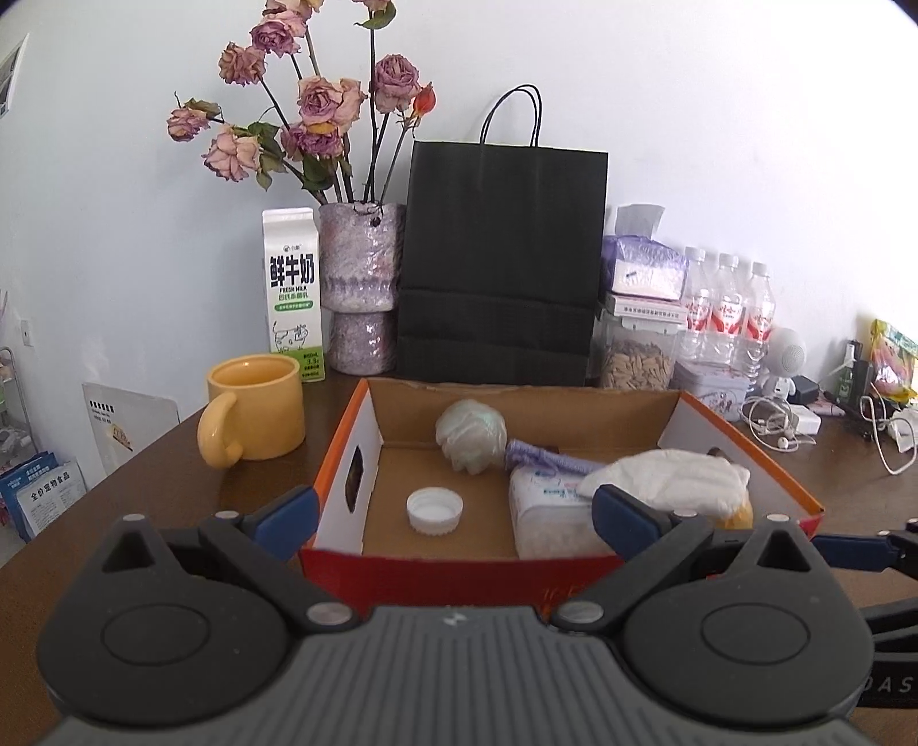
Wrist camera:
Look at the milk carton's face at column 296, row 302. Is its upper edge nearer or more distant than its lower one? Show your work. Normal (right, down, forward): [0.49, 0.30, -0.82]
Result: nearer
